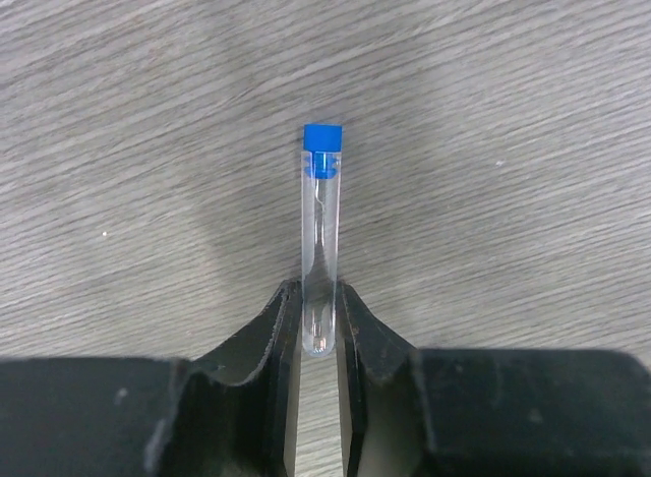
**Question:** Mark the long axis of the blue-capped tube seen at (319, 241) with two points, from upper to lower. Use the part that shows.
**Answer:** (320, 124) and (318, 356)

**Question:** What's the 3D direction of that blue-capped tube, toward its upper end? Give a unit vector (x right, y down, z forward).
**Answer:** x=0.01, y=-0.94, z=-0.35

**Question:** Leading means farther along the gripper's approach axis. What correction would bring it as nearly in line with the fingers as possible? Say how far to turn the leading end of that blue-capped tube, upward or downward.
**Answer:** Turn it 61 degrees downward

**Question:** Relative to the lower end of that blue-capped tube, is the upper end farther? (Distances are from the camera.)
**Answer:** No

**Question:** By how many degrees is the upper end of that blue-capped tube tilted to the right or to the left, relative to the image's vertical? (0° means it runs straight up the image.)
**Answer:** 0 degrees

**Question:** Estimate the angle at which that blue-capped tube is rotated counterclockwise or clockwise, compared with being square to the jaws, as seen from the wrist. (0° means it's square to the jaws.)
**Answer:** 0 degrees

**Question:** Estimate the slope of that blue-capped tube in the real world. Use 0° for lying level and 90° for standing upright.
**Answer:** 6 degrees

